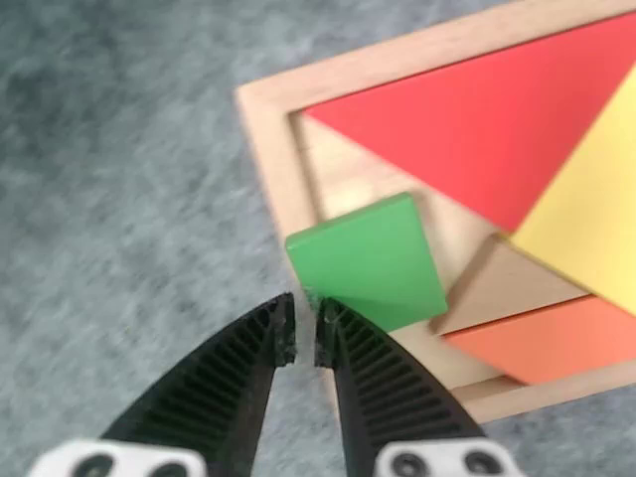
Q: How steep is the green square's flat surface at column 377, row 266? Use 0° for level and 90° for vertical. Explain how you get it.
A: Normal (right, down, forward): (0.04, 0.36, -0.93)
Up: (0.07, 0.31, -0.95)
Result: 3 deg
